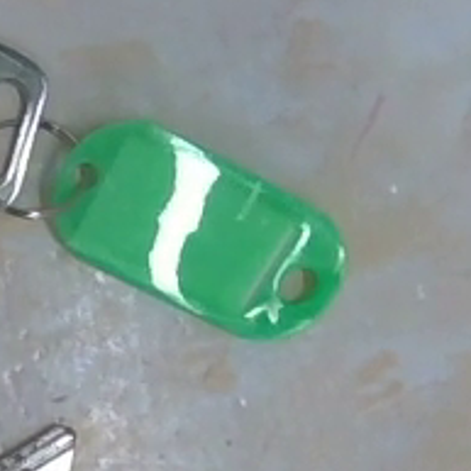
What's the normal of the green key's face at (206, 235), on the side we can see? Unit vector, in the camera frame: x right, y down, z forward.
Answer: (0.30, 0.17, -0.94)
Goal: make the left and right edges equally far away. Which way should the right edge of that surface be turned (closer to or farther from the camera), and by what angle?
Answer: turn it closer to the camera by 16 deg
